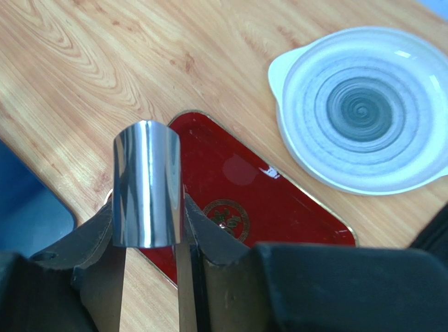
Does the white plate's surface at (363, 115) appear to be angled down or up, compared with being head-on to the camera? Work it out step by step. Normal (right, down, forward): x=0.12, y=-0.15, z=-0.98
Result: up
